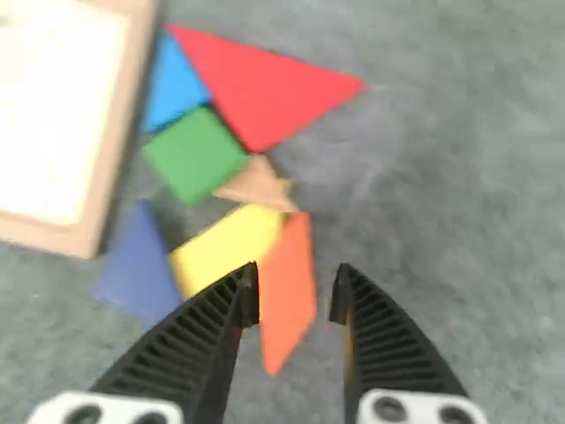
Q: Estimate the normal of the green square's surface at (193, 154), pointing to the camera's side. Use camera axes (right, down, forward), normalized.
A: x=0.13, y=-0.01, z=-0.99
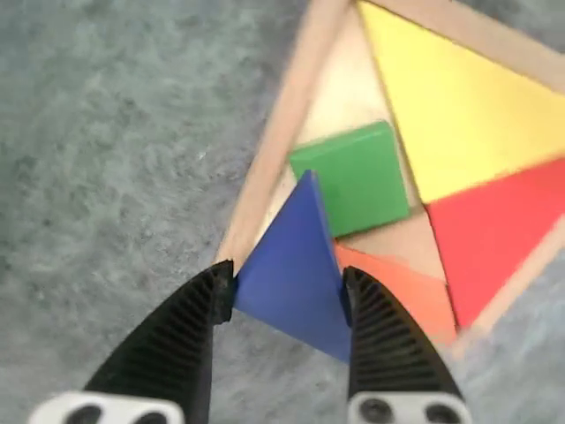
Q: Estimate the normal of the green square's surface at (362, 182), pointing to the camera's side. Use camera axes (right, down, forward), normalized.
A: x=0.03, y=0.44, z=-0.90
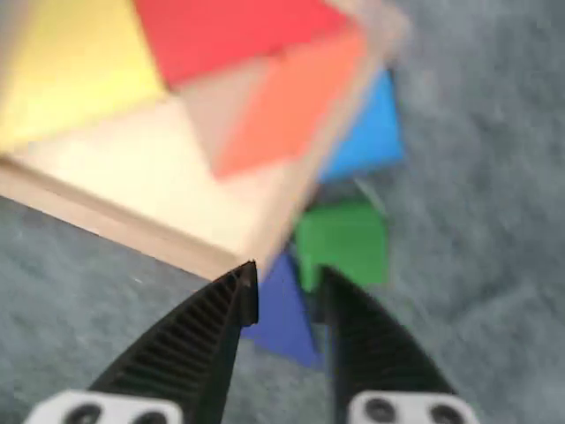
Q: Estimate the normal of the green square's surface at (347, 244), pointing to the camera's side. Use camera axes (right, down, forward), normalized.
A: x=0.04, y=0.31, z=-0.95
